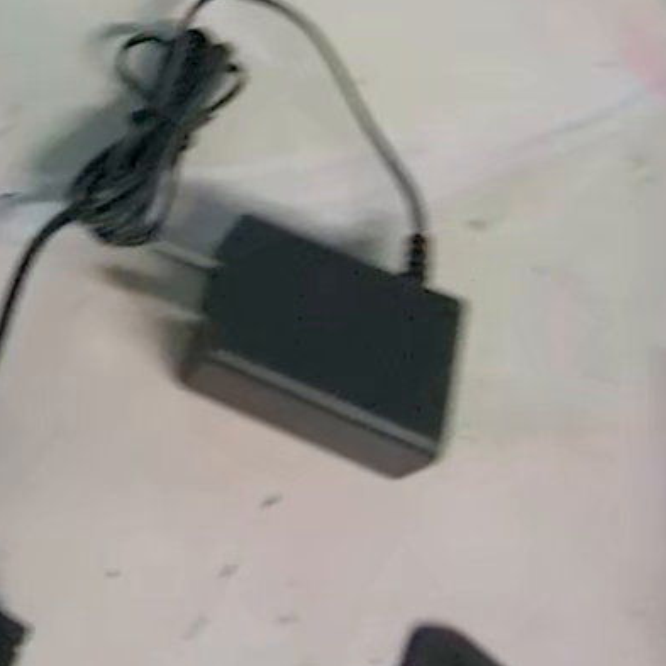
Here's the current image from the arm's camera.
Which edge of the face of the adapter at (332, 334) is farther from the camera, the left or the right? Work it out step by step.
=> Normal (right, down, forward): [0.36, -0.28, -0.89]
Result: The right edge
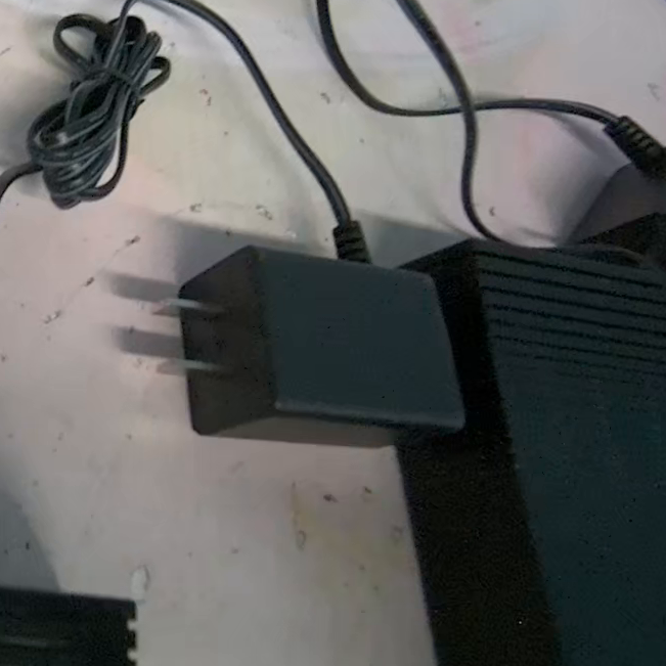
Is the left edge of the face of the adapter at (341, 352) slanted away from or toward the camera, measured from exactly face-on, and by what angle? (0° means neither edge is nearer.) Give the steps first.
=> Normal (right, down, forward): [0.70, -0.29, -0.66]
Result: 47° toward the camera
